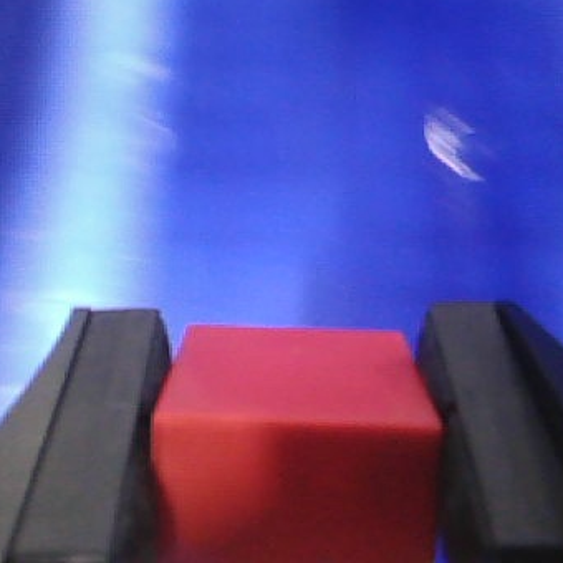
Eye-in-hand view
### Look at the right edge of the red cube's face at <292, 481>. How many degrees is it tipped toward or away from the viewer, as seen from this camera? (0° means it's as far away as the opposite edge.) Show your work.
Normal (right, down, forward): x=-0.02, y=0.38, z=-0.92
Result: 0°

